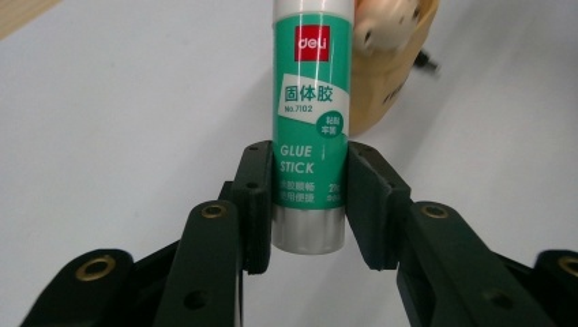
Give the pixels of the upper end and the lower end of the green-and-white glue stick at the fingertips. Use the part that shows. (317, 0) and (304, 254)
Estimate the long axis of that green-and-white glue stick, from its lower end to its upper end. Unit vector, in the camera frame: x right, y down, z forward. [0.04, -0.99, -0.14]
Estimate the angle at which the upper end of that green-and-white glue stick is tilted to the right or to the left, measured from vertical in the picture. 3° to the right
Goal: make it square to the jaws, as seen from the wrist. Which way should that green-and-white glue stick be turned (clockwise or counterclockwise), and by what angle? turn it 3° counterclockwise
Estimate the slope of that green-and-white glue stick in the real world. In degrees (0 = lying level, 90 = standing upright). 33°
